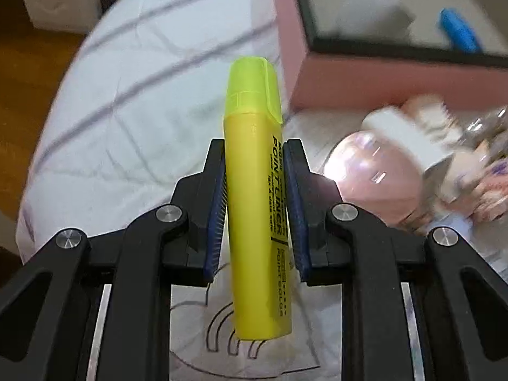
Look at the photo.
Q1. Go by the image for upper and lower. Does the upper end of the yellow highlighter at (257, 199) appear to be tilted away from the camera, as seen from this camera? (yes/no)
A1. yes

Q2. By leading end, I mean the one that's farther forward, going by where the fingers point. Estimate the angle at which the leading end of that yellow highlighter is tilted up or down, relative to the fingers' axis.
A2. 42 degrees up

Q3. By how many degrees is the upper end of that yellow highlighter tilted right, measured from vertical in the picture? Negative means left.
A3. -3

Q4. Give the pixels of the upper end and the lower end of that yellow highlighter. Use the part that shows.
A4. (249, 56) and (266, 339)

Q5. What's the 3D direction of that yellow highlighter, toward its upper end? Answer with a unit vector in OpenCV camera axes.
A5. (-0.05, -0.98, 0.18)

